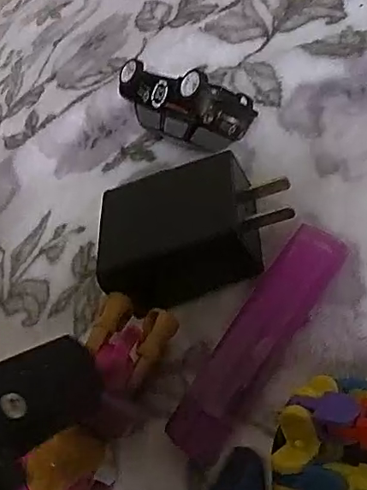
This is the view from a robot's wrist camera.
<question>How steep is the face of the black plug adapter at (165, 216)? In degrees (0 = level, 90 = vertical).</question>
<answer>6°</answer>
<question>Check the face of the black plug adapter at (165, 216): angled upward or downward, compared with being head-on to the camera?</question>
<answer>up</answer>
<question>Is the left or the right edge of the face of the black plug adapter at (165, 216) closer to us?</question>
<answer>right</answer>
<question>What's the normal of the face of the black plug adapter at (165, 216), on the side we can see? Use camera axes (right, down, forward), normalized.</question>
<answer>x=-0.42, y=-0.51, z=-0.76</answer>
